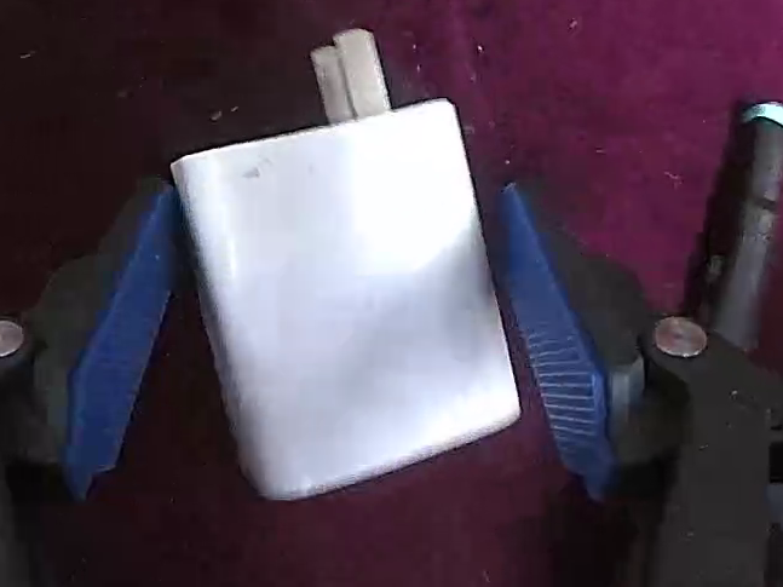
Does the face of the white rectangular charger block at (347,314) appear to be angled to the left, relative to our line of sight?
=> No
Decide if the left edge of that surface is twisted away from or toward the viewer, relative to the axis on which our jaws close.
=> Toward
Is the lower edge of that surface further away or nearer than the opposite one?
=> Further away
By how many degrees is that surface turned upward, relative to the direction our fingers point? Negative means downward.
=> 30
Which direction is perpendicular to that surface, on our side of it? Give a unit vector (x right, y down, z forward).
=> (0.33, 0.12, -0.94)
